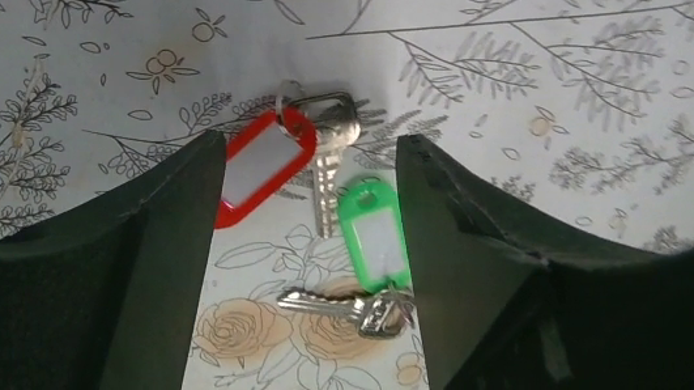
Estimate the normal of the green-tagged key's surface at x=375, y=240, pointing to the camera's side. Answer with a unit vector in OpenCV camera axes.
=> [0.27, 0.50, -0.83]
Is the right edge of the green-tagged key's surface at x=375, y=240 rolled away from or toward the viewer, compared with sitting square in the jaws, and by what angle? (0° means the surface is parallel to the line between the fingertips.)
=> 13° away from the viewer.
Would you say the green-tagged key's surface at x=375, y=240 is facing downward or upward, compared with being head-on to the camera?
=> Downward.
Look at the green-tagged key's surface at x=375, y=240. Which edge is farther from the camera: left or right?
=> The right edge.
